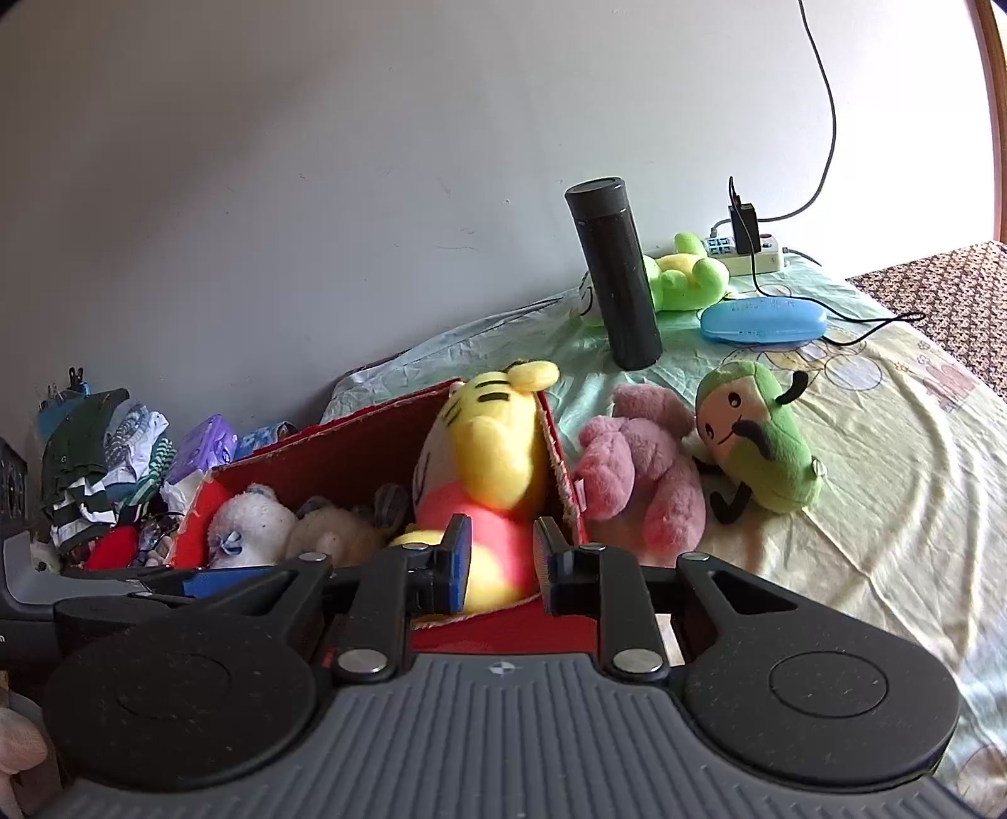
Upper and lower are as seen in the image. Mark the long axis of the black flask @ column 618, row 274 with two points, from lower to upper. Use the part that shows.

column 641, row 368 and column 590, row 180

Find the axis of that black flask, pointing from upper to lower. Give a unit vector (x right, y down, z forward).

[0.34, 0.77, 0.53]

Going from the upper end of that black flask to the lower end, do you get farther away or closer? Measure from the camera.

Farther away

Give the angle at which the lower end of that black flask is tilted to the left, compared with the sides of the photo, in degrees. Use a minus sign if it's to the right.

-15

